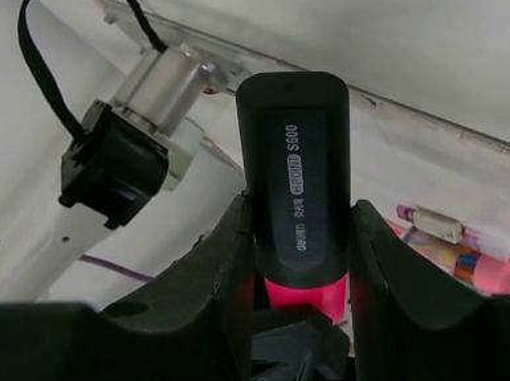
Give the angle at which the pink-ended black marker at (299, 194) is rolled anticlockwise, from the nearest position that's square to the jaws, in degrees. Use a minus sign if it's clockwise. 1
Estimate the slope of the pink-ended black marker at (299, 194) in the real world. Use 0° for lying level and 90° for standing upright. 31 degrees
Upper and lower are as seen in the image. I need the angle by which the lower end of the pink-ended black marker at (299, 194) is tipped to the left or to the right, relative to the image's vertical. Right by 3 degrees
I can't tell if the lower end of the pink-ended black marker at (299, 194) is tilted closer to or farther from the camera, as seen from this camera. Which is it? Farther
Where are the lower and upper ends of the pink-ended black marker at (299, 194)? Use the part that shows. (305, 322) and (293, 72)
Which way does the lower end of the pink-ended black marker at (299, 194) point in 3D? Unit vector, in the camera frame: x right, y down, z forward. (0.09, 0.74, 0.66)
